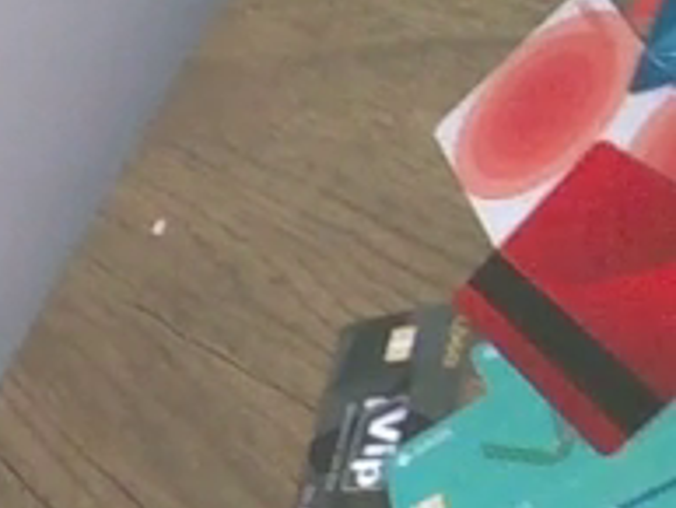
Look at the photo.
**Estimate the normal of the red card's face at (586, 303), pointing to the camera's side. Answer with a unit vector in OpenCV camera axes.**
x=-0.71, y=-0.38, z=-0.58

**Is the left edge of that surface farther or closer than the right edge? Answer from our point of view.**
farther

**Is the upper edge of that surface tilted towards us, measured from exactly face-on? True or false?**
false

